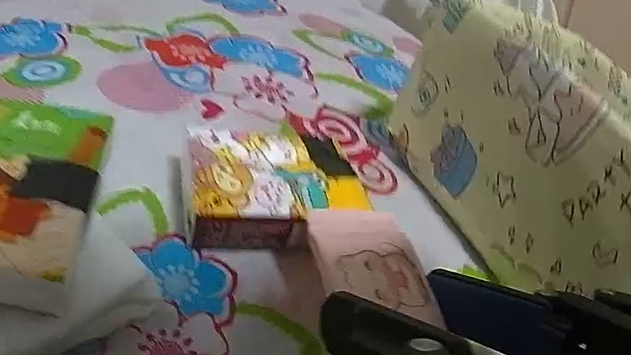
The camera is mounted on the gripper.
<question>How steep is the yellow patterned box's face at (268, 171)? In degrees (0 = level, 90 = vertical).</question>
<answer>1 degree</answer>
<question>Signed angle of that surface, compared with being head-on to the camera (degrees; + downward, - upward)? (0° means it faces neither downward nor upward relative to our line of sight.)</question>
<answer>-53</answer>
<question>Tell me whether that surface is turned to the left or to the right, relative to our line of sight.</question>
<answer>Right</answer>
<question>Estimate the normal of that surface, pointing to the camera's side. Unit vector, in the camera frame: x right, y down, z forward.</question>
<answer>(0.30, -0.77, -0.57)</answer>
